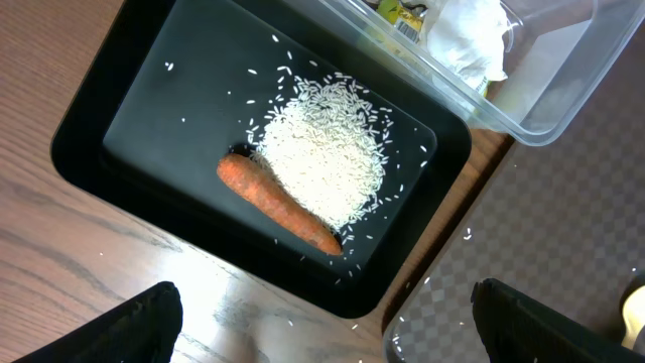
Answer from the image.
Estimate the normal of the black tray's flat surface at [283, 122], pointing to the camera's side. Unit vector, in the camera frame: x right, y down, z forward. [0.10, 0.14, -0.99]
